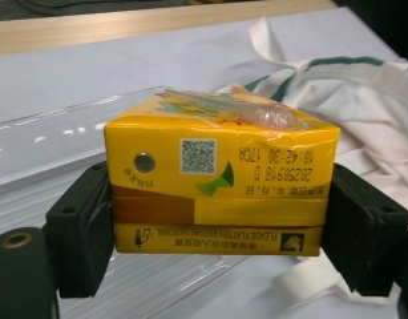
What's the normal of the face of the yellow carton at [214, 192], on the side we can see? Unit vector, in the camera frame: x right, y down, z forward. (0.03, 0.32, -0.95)
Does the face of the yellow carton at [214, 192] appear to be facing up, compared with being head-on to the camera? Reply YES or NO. NO
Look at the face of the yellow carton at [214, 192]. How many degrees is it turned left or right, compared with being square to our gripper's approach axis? left by 2°
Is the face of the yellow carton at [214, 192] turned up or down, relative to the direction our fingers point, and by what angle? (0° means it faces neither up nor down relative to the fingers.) down by 1°
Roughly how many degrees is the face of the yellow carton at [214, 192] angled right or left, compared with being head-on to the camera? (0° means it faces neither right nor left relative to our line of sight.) right by 4°
